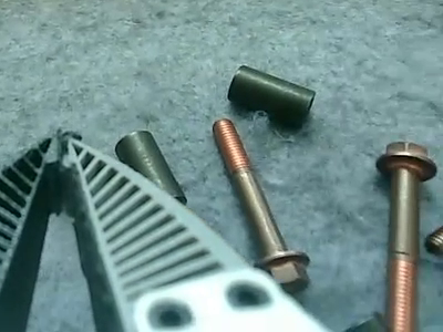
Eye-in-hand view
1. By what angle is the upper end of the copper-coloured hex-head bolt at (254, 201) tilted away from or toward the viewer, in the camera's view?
30° away from the viewer.
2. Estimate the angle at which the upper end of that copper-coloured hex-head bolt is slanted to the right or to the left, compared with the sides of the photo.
23° to the left.
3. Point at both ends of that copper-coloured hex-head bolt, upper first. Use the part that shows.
(219, 119) and (293, 292)
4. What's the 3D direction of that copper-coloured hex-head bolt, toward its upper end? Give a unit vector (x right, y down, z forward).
[-0.29, -0.78, 0.56]
